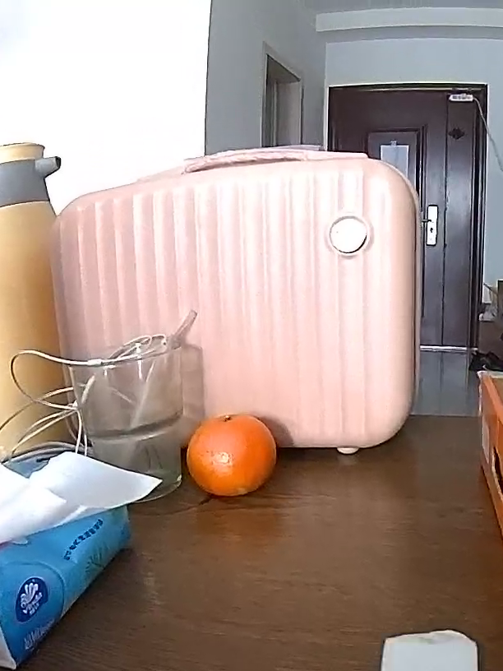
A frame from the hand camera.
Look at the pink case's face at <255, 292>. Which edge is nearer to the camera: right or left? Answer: right
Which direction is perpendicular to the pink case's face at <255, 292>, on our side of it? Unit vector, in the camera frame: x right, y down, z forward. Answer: x=-0.27, y=0.18, z=-0.95
